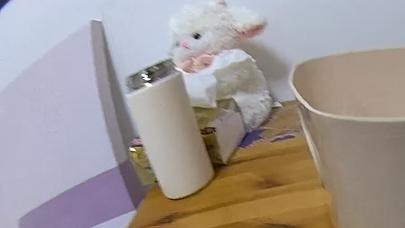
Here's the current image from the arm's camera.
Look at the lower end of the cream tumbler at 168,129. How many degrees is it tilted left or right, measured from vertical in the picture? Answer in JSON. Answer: {"direction": "right", "degrees": 18}
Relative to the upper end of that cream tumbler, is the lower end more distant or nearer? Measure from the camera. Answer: more distant
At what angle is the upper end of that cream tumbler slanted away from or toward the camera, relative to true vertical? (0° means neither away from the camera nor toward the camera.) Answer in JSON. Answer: {"direction": "toward", "degrees": 2}
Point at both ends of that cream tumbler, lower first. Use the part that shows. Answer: 191,193 and 150,65
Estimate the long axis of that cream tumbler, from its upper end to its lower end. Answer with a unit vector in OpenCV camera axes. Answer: (0.30, 0.92, 0.24)
